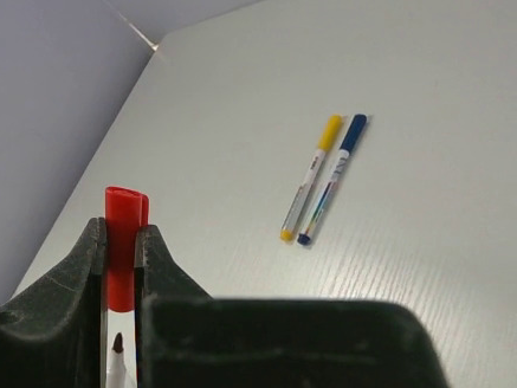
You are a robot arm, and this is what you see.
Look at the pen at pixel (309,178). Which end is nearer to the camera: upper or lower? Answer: lower
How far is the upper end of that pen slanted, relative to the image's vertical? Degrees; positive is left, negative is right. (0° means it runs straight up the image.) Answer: -24
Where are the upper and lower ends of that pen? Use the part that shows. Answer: (337,115) and (282,239)
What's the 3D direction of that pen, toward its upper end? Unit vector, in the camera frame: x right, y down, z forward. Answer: (0.40, -0.85, 0.34)
